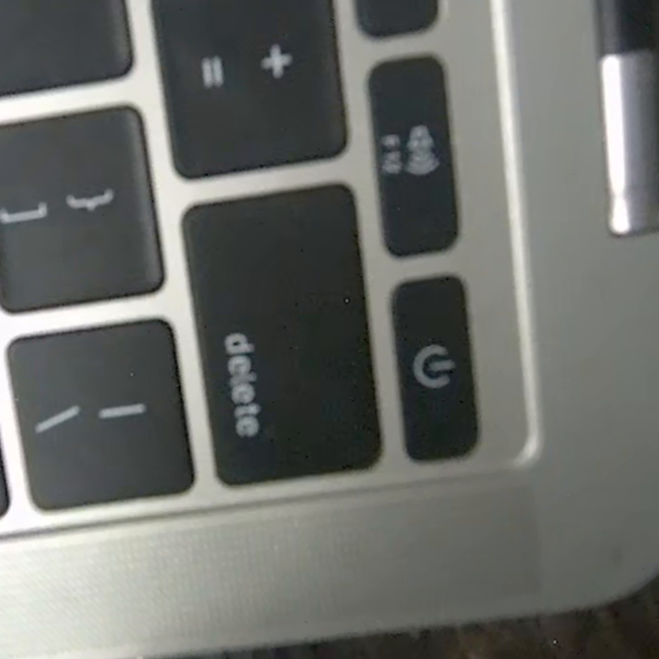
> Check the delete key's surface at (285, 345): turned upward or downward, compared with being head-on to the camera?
Downward
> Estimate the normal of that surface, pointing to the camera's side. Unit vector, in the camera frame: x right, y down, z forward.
(0.16, 0.24, -0.96)
